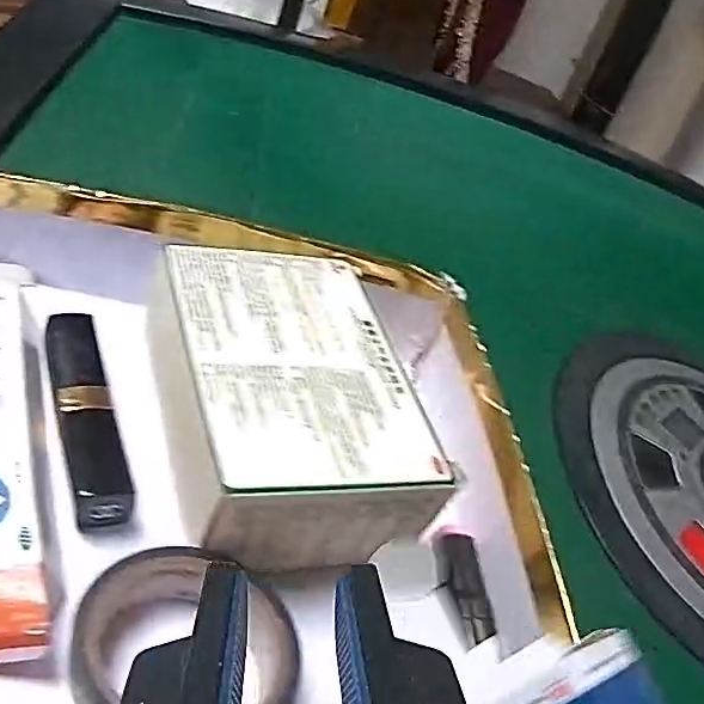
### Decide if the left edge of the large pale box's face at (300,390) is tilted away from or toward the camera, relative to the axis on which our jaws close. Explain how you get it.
Normal (right, down, forward): [0.35, -0.70, -0.62]
Line between the fingertips: [1.00, 0.01, 0.10]
Result: toward

